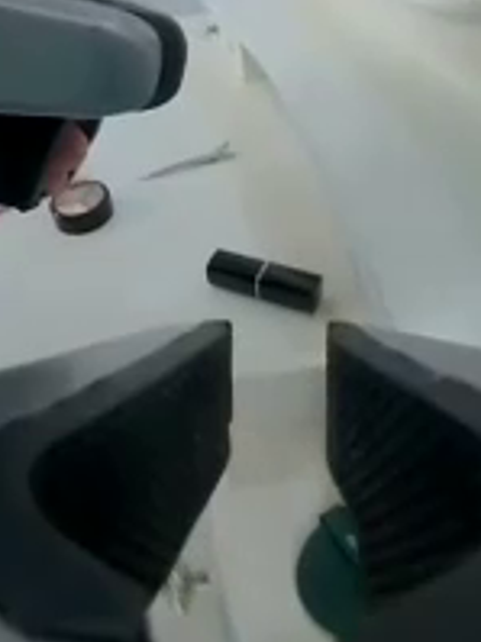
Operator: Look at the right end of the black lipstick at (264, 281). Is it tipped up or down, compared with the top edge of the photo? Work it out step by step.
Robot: Ends: right (320, 296); left (207, 264)
Result: Down
